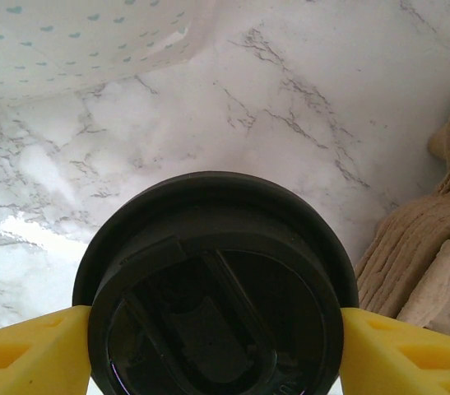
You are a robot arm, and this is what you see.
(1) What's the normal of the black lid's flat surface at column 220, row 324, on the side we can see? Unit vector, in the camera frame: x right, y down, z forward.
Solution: [0.08, 0.18, -0.98]
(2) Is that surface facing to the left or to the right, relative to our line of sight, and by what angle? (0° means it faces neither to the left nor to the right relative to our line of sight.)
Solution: to the right by 4°
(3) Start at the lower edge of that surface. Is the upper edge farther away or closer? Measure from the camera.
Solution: closer
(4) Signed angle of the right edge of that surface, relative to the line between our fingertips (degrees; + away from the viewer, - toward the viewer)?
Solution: 3
